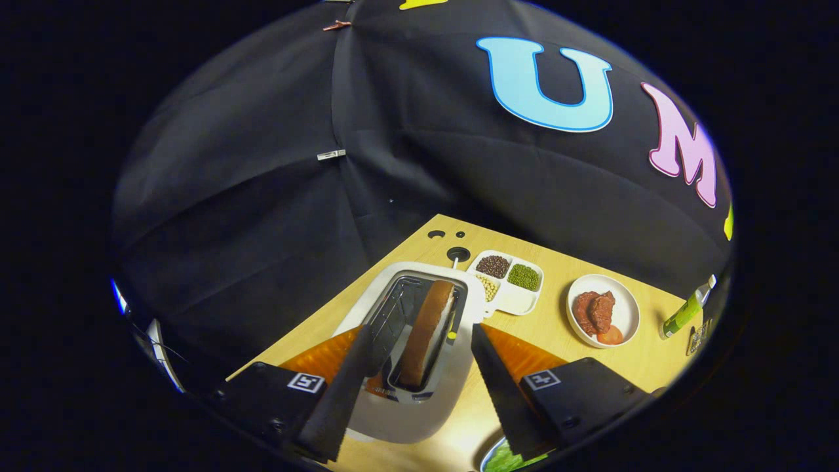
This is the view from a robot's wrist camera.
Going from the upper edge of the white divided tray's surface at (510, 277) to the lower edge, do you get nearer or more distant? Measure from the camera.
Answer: nearer
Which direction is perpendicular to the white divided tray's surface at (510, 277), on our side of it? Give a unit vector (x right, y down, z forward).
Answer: (-0.03, -0.80, -0.60)
